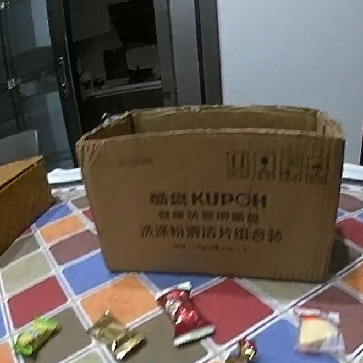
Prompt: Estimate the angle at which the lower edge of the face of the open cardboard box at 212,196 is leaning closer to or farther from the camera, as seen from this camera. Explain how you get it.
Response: Normal (right, down, forward): [-0.24, 0.38, -0.89]
Result: 25° farther

